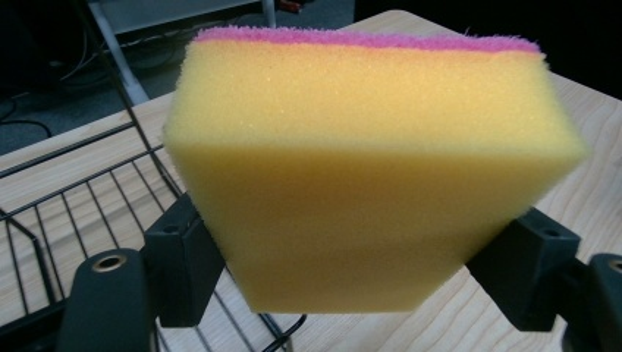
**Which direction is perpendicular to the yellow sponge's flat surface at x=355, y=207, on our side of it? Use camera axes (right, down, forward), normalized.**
(0.00, 0.81, -0.59)

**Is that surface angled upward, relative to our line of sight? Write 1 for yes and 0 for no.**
0

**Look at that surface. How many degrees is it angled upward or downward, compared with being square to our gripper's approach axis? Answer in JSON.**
{"direction": "down", "degrees": 37}

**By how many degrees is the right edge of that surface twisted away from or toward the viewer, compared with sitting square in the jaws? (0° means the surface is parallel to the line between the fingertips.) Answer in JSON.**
{"direction": "none", "degrees": 0}

